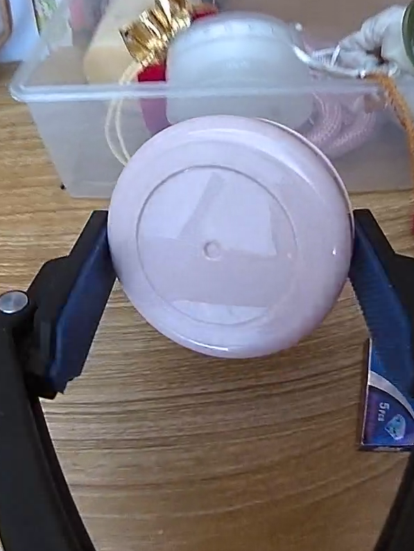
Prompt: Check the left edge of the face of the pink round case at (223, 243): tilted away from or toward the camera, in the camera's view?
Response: Away from the camera.

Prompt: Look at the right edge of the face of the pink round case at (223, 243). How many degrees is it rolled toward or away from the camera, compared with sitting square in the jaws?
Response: Toward the camera by 15°.

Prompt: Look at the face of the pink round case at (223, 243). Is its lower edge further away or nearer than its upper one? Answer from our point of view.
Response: Further away.

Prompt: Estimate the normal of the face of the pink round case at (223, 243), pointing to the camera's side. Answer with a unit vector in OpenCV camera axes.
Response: (-0.31, 0.33, -0.89)

